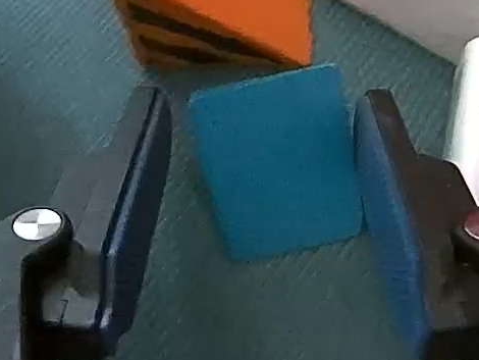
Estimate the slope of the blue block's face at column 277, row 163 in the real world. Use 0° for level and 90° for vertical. 43 degrees.
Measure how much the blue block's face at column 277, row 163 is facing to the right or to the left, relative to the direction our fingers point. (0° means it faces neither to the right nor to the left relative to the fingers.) Right by 6 degrees.
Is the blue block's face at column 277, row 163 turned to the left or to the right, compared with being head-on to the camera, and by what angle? Right by 8 degrees.
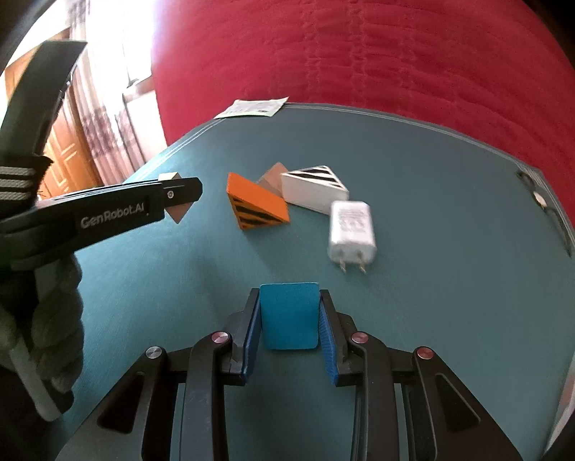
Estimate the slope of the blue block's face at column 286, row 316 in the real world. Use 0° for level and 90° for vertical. 46 degrees.
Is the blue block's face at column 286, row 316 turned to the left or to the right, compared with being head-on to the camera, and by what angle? Left by 2 degrees.
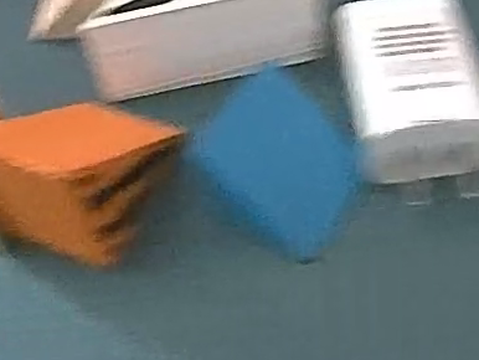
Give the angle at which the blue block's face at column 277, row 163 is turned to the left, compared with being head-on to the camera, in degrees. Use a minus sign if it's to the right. -33
